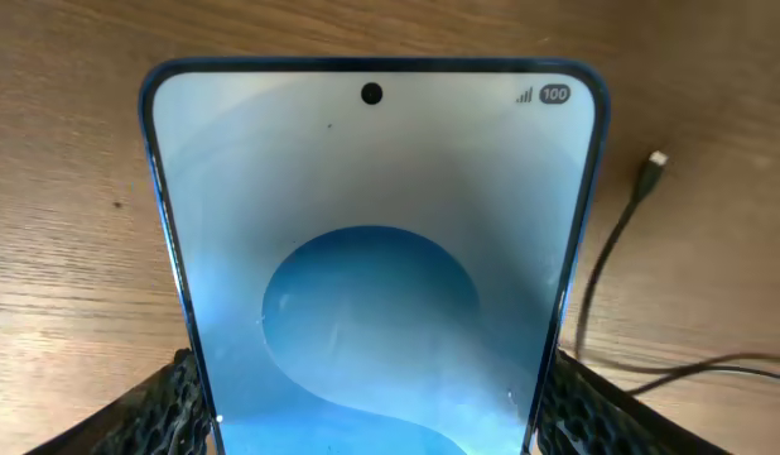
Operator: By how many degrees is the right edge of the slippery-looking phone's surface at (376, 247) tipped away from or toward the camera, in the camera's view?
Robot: 2° toward.
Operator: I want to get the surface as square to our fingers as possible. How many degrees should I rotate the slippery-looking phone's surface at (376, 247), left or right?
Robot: Turn it 1° right.
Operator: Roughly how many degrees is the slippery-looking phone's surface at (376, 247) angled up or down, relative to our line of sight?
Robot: 26° down.
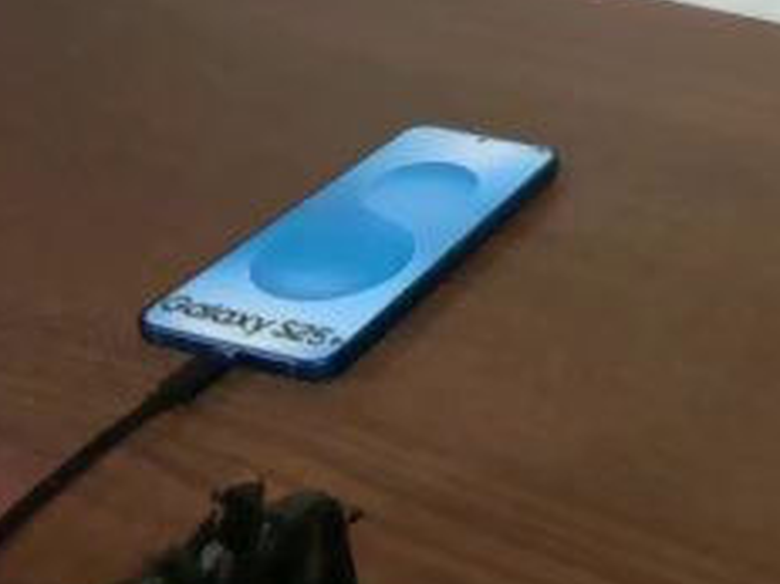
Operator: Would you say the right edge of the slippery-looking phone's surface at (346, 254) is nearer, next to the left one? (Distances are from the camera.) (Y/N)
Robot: Y
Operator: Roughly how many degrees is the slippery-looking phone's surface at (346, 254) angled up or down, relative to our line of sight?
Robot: 58° up.
